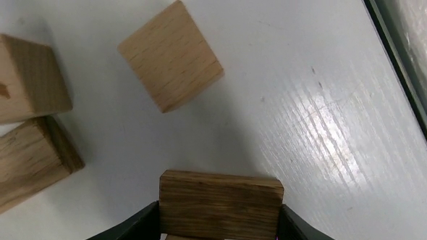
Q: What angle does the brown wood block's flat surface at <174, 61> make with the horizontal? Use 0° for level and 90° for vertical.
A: 3°
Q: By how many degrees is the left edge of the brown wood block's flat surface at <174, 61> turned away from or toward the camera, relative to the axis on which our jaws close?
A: Toward by 1°
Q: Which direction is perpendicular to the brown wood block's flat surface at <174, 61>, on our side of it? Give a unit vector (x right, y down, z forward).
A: x=-0.05, y=0.13, z=-0.99
